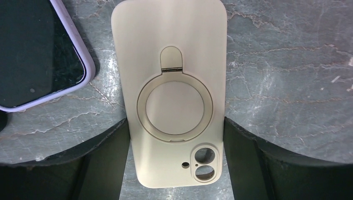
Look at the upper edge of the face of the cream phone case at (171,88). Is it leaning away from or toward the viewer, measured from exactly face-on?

toward

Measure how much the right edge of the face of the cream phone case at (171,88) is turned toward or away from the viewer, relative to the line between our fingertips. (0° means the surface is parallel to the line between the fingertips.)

0 degrees

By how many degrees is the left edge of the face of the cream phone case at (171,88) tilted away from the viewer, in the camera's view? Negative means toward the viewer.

2

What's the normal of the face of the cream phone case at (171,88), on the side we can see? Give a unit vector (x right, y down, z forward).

x=0.00, y=0.35, z=-0.94

